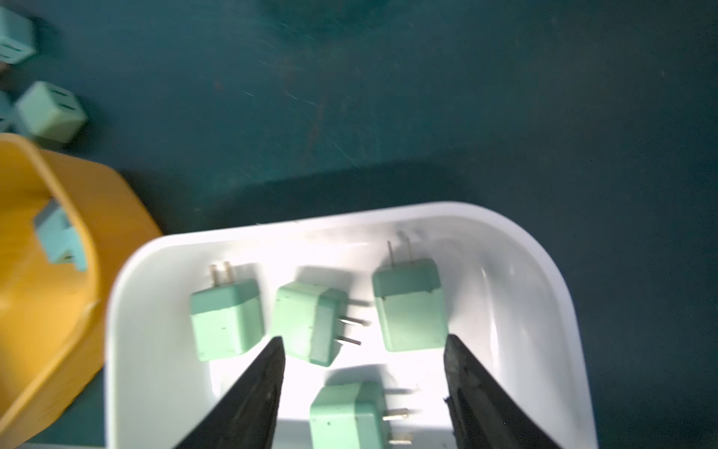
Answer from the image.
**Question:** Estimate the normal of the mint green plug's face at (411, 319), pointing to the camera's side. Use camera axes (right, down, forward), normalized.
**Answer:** [-0.19, -0.01, -0.98]

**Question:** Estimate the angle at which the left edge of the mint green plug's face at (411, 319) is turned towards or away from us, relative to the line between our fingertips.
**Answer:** 11 degrees away

